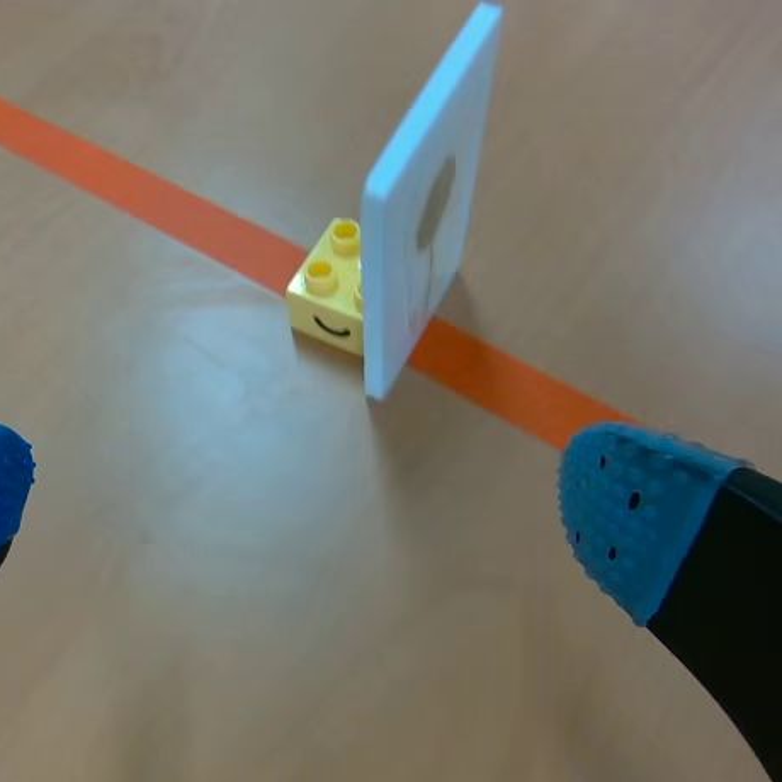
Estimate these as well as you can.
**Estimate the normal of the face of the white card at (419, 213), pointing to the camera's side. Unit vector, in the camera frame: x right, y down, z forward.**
x=0.89, y=0.40, z=-0.22

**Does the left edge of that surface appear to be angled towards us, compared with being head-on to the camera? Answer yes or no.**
yes

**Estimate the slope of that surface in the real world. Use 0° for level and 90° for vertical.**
87 degrees

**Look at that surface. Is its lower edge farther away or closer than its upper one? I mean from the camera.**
farther away

